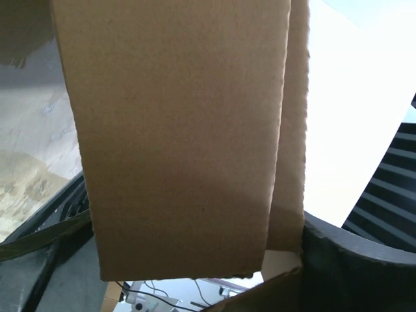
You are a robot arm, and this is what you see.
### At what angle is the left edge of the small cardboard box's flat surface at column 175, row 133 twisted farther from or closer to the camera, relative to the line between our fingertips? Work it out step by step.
Normal (right, down, forward): [0.06, 0.29, -0.95]
Line between the fingertips: [1.00, 0.00, 0.00]
Result: 3° closer

